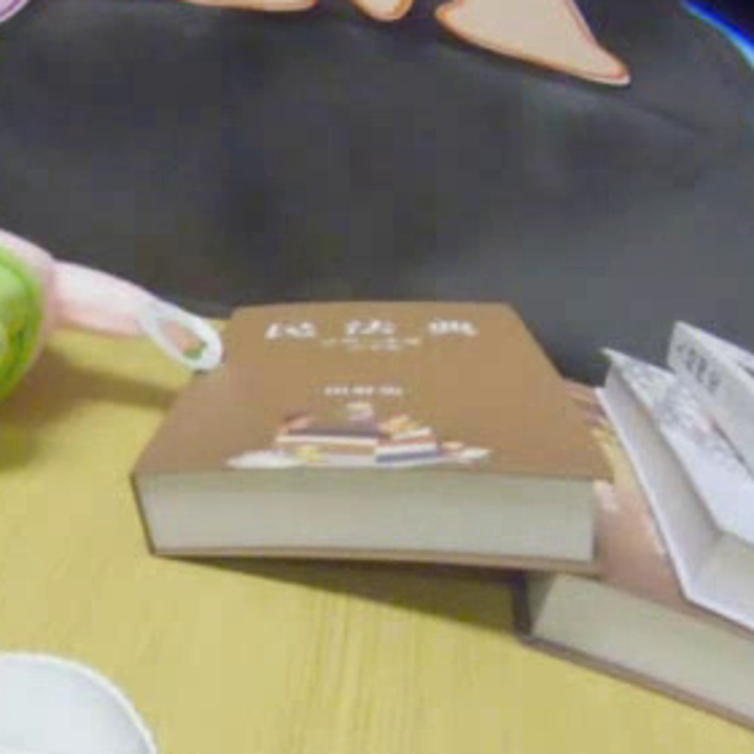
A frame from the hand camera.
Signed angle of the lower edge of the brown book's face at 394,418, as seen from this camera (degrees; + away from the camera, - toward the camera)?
-69
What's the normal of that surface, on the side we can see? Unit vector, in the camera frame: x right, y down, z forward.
x=-0.09, y=-0.94, z=-0.31
